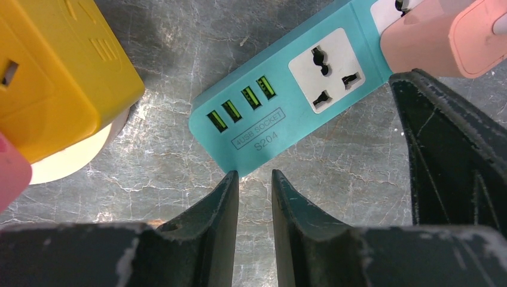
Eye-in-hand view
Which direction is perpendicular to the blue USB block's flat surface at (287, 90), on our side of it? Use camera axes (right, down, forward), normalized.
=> x=0.15, y=0.36, z=-0.92
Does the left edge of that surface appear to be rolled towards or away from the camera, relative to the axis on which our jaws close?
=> Towards
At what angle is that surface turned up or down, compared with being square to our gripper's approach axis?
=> Up by 29 deg
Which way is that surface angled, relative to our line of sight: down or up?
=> Down
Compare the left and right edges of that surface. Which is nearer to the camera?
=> Left
